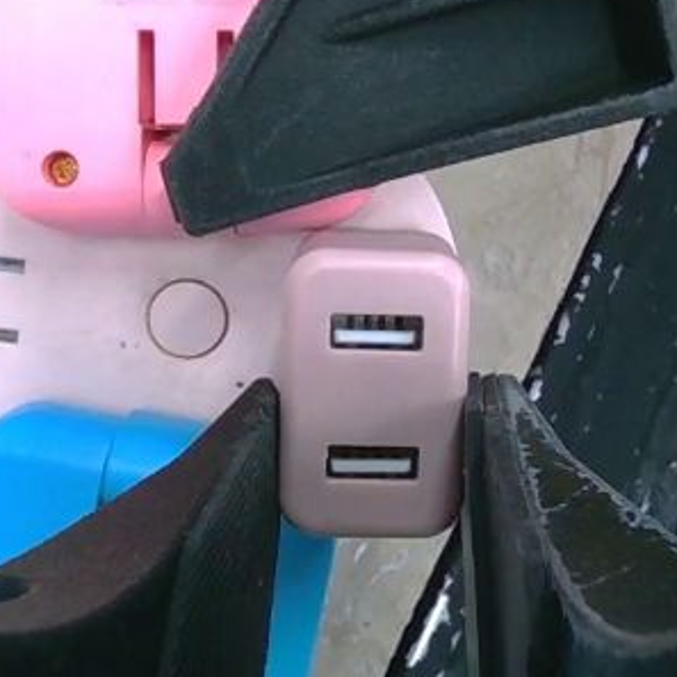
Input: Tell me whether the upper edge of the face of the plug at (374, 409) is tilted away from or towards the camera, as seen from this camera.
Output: towards
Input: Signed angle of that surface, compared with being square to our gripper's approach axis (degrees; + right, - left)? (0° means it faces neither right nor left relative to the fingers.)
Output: 2
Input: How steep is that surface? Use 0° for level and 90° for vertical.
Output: 35 deg
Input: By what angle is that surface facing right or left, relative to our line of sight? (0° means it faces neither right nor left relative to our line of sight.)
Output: left by 2 deg
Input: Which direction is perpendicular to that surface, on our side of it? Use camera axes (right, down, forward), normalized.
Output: (-0.07, 0.17, -0.98)
